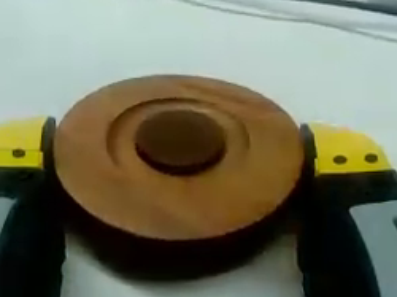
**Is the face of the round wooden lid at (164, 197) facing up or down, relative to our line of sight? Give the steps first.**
Normal (right, down, forward): (0.04, -0.65, -0.75)
Result: Up.

